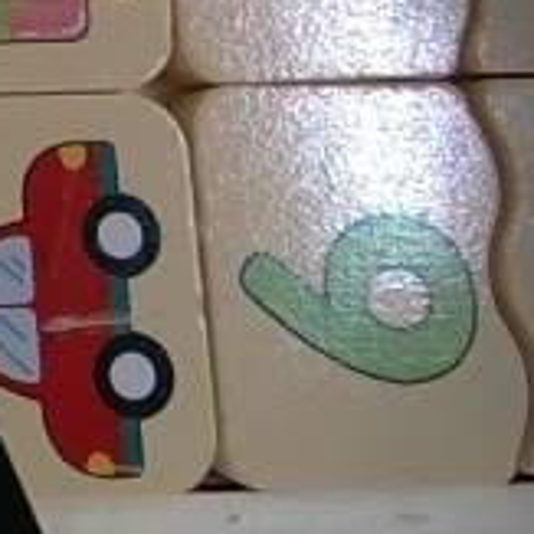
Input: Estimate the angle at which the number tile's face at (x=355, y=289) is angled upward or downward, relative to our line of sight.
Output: 2 degrees down
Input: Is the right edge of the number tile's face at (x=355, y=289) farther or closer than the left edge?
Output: farther
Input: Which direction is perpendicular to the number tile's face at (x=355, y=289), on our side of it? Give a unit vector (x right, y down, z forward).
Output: (0.53, 0.02, -0.85)
